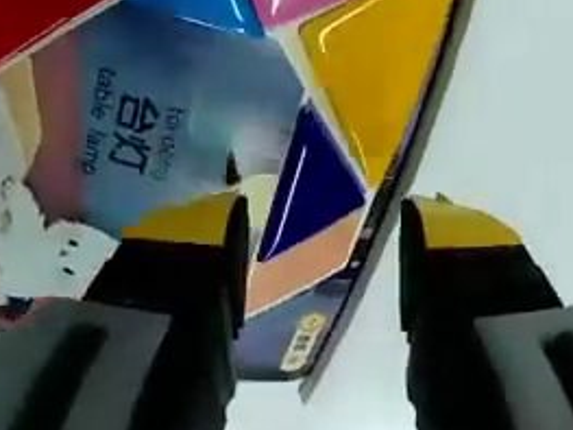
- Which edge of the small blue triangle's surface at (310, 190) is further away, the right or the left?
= Right.
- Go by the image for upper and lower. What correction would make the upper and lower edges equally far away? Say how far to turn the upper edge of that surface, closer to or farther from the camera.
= Turn it 30° farther from the camera.
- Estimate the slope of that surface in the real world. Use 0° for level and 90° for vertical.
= 2°.
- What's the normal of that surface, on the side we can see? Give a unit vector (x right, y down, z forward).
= x=0.21, y=0.54, z=-0.82
